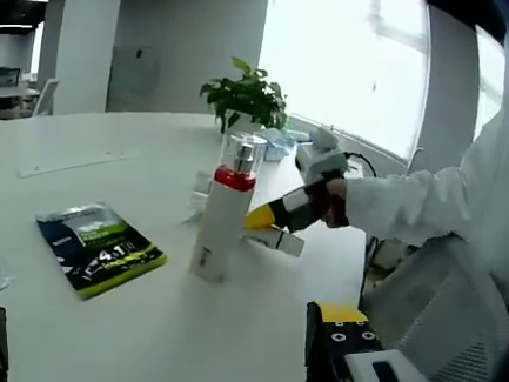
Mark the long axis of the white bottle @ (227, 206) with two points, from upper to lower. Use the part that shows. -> (249, 134) and (202, 277)
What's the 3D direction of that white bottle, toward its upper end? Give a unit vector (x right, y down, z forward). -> (0.32, -0.90, -0.29)
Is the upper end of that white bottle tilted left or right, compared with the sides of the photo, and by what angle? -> Right by 18°.
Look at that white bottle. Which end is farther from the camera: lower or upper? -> Lower.
